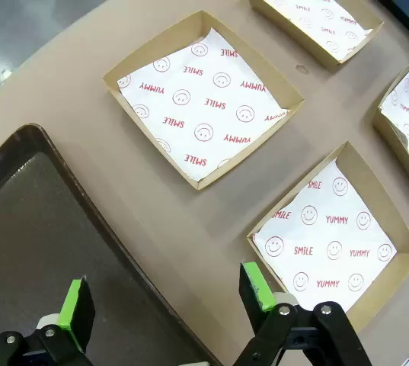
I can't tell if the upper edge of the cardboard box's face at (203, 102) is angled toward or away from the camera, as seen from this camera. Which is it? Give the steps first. Normal (right, down, forward): x=0.03, y=-0.18, z=-0.98
Result: Away.
